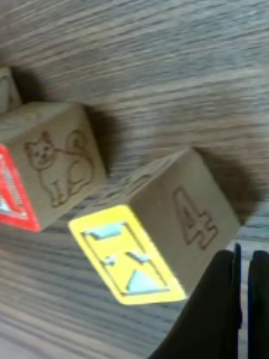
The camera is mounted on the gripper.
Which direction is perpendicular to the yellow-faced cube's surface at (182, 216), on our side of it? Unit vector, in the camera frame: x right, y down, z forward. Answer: x=0.60, y=-0.17, z=-0.78
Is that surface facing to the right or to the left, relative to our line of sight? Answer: right
